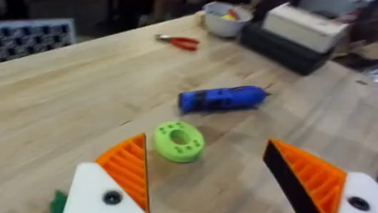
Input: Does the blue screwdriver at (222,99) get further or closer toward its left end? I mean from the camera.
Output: Closer.
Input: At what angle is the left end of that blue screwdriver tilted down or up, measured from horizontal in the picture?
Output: 5 deg down.
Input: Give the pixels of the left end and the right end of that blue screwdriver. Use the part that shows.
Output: (178,103) and (270,95)
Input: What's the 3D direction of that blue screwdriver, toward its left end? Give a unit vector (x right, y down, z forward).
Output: x=-0.93, y=0.08, z=-0.36
